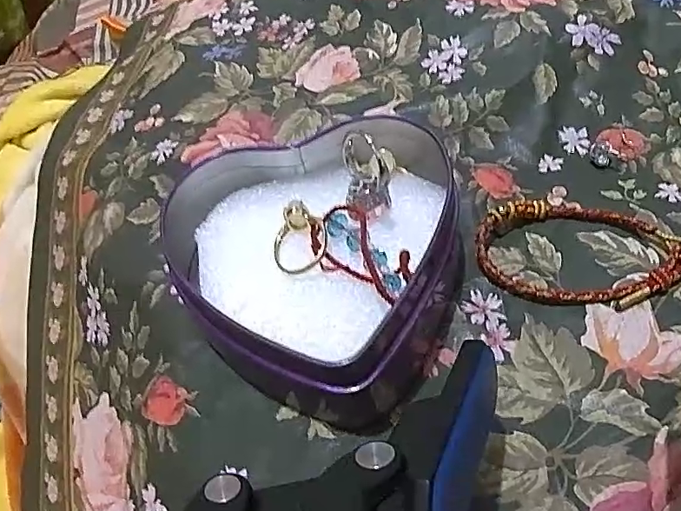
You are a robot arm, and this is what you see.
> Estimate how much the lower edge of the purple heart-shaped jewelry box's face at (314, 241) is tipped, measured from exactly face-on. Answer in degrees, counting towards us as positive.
40
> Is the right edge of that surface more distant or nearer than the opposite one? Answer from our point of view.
Nearer.
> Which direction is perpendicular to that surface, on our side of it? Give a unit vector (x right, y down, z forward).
[-0.24, -0.60, -0.76]
